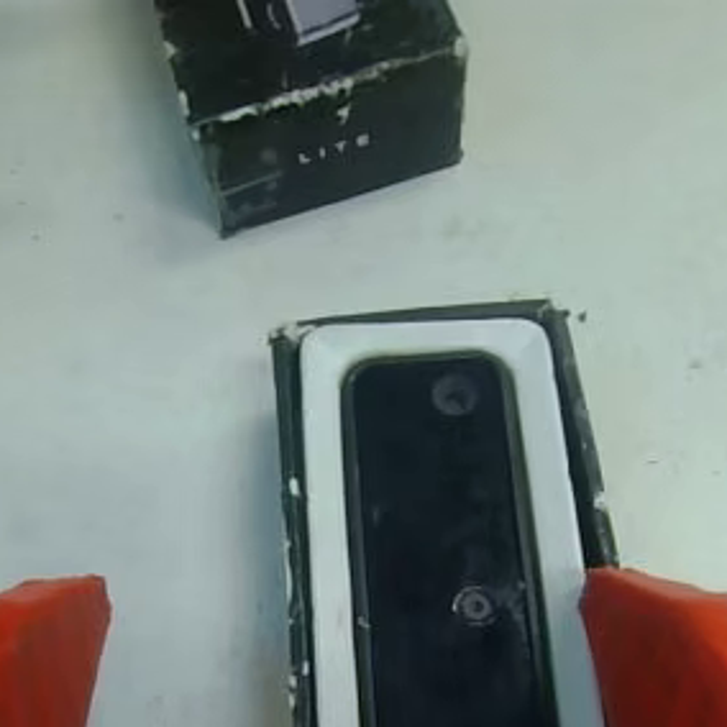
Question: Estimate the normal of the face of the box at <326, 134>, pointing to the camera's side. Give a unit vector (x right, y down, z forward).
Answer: x=0.26, y=0.73, z=-0.63

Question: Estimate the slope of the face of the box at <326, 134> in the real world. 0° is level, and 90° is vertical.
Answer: 86 degrees

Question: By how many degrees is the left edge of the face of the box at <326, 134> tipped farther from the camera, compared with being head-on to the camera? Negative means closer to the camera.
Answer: -16

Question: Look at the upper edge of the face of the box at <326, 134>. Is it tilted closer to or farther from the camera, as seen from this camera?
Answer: Closer

